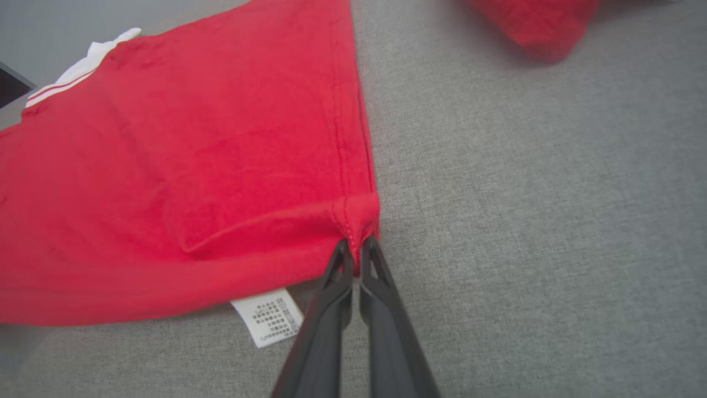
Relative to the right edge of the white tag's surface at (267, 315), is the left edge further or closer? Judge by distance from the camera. Further.
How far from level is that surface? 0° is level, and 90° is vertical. 14 degrees.
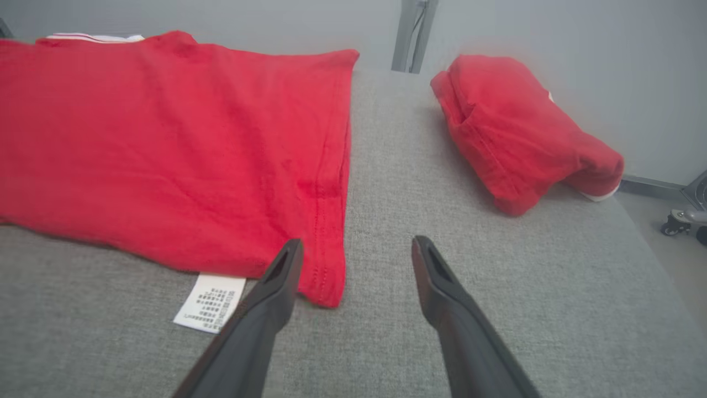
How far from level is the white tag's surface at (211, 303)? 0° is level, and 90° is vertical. 1 degree.
